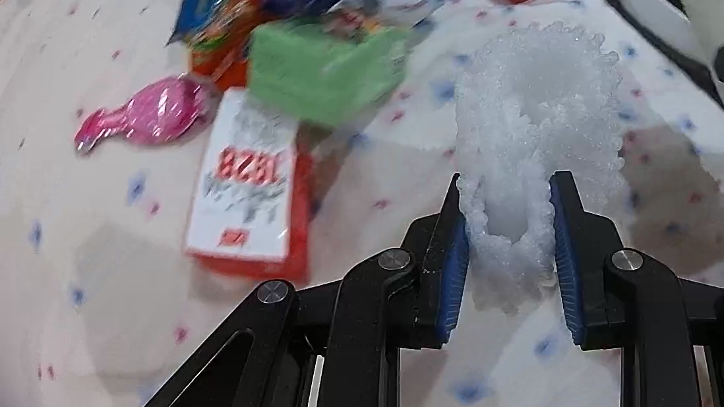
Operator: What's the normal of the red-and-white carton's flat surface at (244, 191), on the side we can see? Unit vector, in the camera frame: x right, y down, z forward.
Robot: [-0.10, -0.44, -0.89]
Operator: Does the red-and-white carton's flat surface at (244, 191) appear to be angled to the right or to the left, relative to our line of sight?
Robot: Left
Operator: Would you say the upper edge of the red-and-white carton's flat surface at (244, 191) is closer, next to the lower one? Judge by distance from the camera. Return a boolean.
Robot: False
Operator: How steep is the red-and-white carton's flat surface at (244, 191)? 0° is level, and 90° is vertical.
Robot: 1 degree
